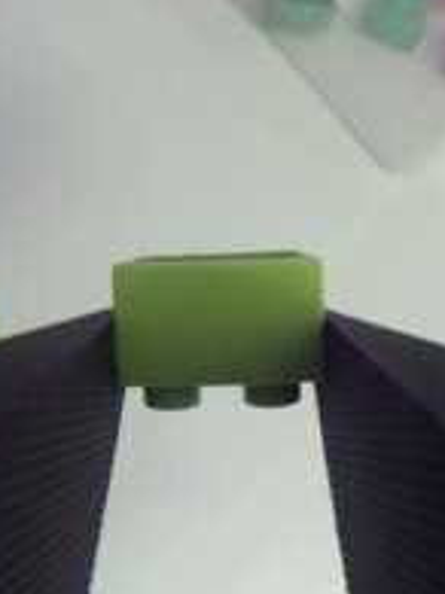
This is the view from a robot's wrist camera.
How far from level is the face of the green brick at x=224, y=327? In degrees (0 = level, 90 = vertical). 25 degrees
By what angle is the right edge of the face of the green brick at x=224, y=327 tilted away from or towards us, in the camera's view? 0 degrees
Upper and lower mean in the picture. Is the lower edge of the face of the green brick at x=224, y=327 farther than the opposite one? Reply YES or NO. YES
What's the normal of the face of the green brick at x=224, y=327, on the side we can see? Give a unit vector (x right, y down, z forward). x=0.00, y=0.18, z=-0.98
